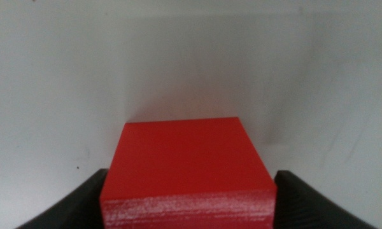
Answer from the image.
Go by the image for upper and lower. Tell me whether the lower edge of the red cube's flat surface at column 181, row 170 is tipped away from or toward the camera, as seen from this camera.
Toward.
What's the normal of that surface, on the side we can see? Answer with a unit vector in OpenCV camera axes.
[0.00, -0.89, -0.45]
